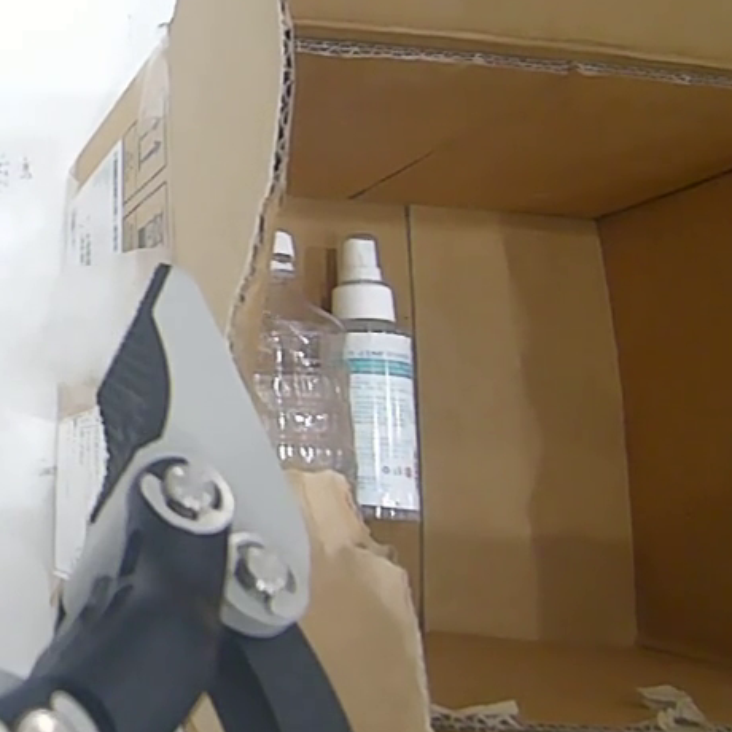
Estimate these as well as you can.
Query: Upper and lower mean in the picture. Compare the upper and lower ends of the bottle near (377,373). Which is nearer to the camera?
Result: the lower end
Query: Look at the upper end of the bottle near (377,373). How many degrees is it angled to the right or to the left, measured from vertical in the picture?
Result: 9° to the left
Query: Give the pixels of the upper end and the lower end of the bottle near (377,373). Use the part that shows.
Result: (355,236) and (397,518)
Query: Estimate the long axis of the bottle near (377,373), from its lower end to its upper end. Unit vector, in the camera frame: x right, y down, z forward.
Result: x=-0.09, y=-0.96, z=0.28
